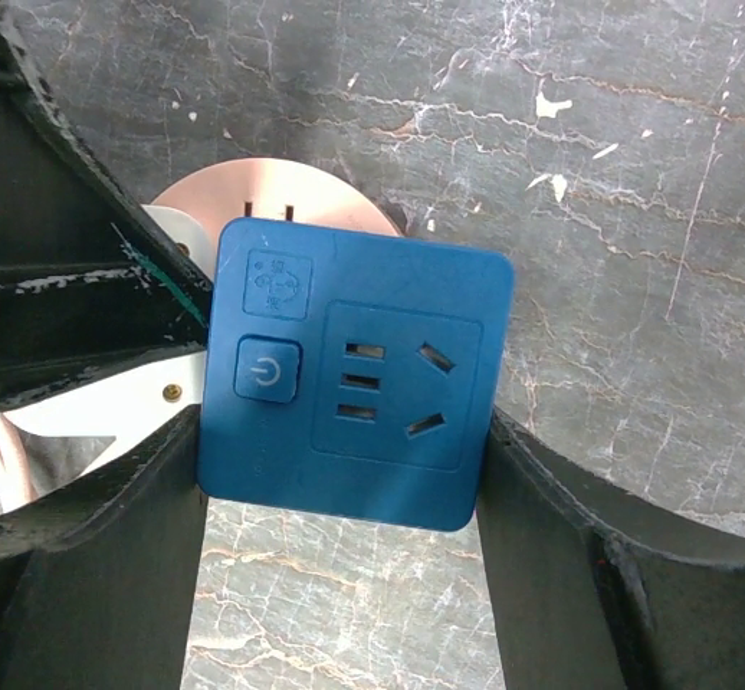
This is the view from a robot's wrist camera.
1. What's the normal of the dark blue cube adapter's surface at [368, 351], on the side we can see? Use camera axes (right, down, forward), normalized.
[-0.01, 0.14, -0.99]
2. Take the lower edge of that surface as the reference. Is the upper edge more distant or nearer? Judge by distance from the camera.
Nearer
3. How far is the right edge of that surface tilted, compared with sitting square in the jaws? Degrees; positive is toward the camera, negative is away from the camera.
2
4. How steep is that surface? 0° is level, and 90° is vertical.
6°
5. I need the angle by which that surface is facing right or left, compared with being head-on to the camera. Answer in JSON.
{"direction": "left", "degrees": 1}
